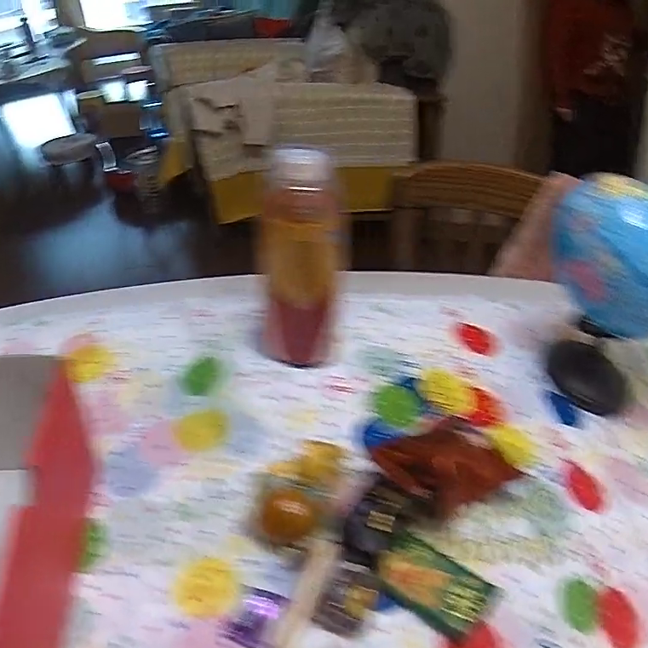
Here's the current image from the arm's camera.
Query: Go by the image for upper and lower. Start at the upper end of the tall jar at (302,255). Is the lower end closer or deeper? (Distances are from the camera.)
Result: deeper
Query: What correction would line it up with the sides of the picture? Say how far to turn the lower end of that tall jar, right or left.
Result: turn it right by 1 deg
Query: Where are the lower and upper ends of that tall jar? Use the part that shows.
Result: (297,365) and (302,147)
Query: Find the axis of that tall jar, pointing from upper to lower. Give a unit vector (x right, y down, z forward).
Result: [-0.09, 0.89, 0.46]
